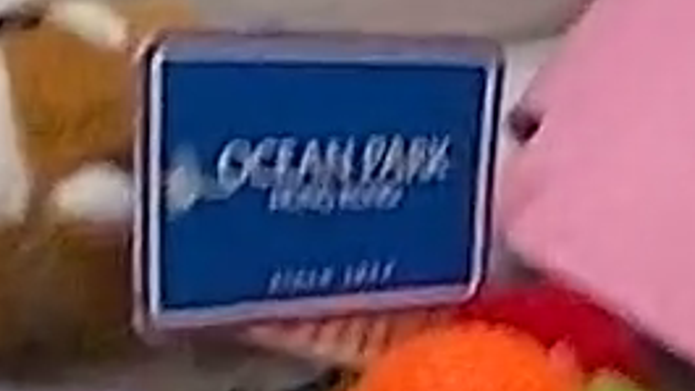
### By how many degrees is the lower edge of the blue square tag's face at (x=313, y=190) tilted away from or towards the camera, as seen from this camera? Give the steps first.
Normal (right, down, forward): (0.63, 0.13, -0.77)
Result: away from the camera by 9°

